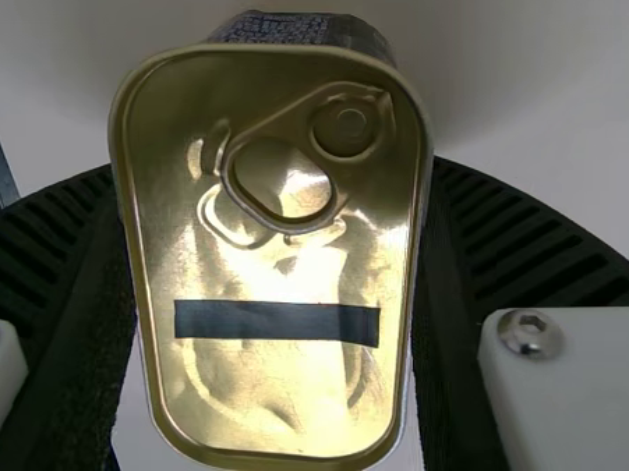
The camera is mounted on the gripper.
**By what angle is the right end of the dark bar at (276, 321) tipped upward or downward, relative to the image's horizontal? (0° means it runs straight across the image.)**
2 deg downward.

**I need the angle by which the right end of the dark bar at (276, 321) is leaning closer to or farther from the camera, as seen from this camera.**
8 deg closer to the camera.

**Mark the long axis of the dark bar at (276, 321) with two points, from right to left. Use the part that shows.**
(378, 325) and (173, 317)

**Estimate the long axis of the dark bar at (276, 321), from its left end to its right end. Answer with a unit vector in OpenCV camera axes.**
(1.00, 0.02, -0.07)

